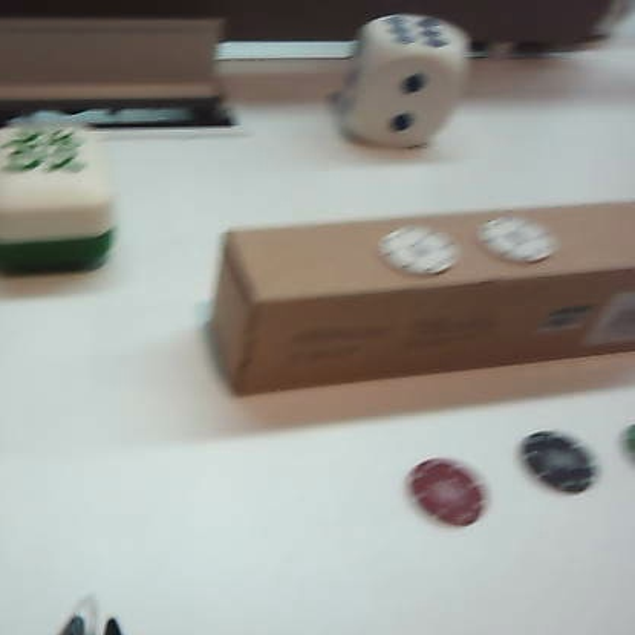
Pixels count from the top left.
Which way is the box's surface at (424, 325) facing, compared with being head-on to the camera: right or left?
Right
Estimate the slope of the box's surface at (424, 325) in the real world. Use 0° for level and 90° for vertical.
86 deg
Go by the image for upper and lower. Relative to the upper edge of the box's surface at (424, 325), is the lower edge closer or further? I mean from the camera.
Further
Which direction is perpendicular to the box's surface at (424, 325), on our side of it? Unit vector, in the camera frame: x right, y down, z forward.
(0.35, 0.62, -0.70)
